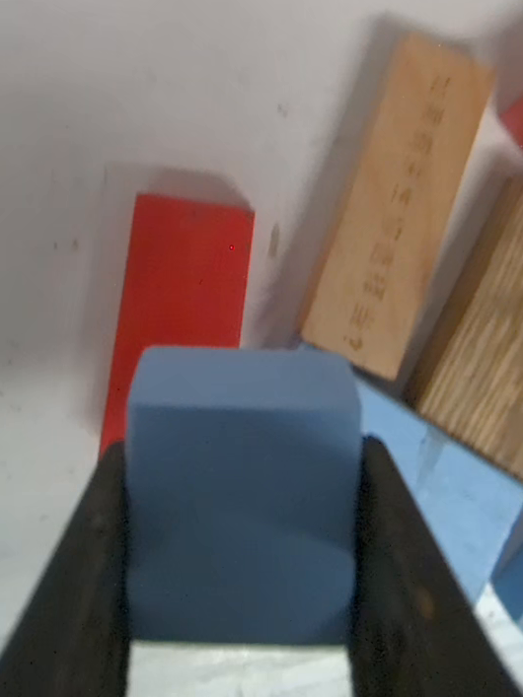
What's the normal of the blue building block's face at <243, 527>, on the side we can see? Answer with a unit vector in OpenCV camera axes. (0.05, 0.38, -0.92)
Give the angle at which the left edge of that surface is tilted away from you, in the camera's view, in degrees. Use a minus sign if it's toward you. -2
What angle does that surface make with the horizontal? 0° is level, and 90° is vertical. 11°
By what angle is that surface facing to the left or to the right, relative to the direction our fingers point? Right by 1°
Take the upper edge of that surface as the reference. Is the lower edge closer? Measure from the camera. No
